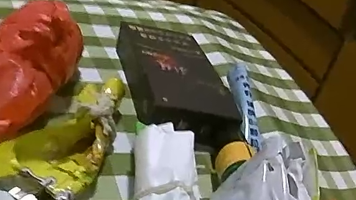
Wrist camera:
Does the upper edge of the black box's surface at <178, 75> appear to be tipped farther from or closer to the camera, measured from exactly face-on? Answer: farther from the camera
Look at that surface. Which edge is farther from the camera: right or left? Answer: the right edge
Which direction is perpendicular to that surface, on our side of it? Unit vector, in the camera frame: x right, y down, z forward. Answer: (0.36, -0.78, -0.51)
